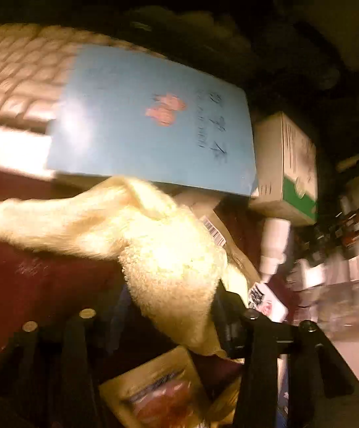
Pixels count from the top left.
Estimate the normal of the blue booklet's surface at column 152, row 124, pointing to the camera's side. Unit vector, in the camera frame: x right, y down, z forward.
x=0.44, y=-0.10, z=-0.89
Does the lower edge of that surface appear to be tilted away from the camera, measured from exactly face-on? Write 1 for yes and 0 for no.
0
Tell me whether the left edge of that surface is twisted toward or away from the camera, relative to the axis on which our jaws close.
toward
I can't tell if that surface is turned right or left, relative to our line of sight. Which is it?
right
